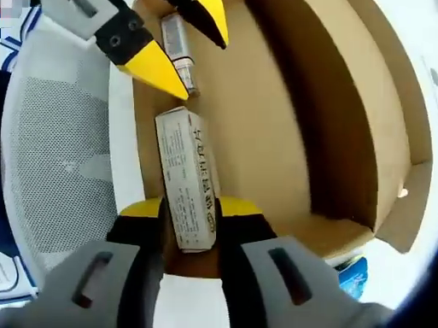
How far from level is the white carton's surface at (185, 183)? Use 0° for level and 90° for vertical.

2 deg

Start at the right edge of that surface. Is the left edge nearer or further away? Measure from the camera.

further away

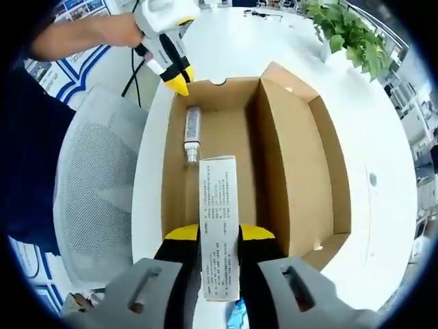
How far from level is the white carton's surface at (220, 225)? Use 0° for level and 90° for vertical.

1 deg

